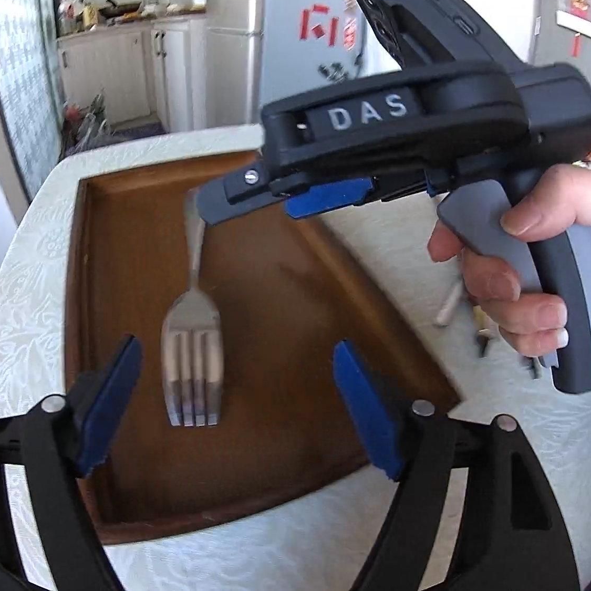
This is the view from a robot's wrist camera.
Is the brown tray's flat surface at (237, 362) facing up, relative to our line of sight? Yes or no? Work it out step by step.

Normal (right, down, forward): [0.15, -0.64, -0.75]
Result: yes

